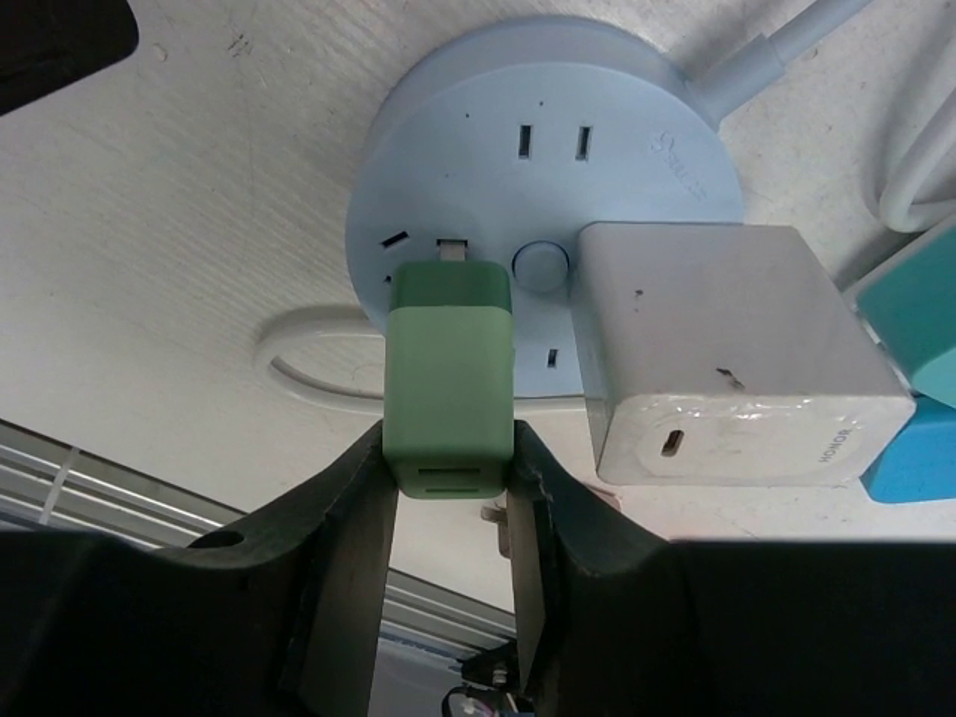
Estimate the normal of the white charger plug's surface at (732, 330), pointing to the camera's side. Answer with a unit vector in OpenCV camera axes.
[-0.01, -0.70, -0.72]

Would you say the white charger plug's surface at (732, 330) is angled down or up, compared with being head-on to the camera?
Up.

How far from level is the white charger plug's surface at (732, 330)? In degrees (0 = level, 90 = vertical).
89°.

